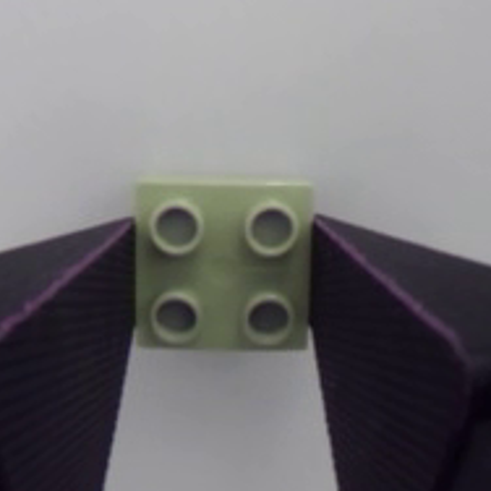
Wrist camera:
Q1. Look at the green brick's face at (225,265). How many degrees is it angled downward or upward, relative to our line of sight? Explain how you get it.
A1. Normal (right, down, forward): (0.02, 0.15, -0.99)
Result: 11° down

